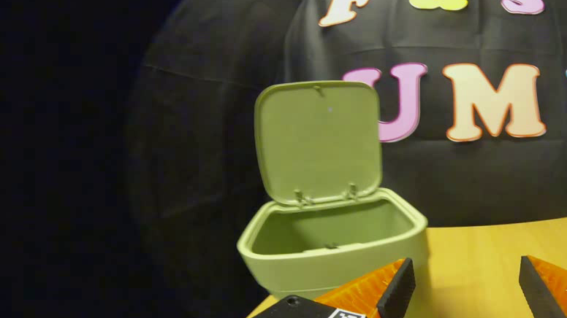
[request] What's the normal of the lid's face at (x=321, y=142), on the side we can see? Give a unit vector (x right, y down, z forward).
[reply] [-0.18, 0.21, -0.96]
